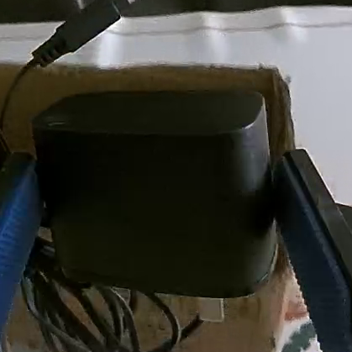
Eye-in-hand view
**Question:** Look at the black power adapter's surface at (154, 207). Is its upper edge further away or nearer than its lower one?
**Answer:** nearer

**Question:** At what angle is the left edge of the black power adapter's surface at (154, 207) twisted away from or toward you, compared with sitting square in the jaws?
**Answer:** 15 degrees away

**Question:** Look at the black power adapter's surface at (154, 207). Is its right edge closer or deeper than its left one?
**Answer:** closer

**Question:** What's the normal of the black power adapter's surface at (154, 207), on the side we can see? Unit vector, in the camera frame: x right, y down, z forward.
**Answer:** [-0.22, 0.45, -0.87]

